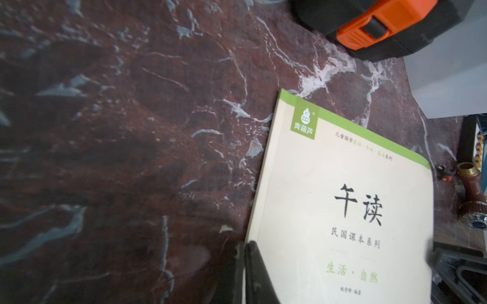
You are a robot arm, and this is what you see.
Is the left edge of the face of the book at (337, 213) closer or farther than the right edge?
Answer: closer
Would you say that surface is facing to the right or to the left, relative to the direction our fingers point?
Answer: right
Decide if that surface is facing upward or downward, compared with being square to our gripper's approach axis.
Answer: up
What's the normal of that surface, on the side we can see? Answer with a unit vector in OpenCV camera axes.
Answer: x=0.35, y=-0.15, z=-0.93
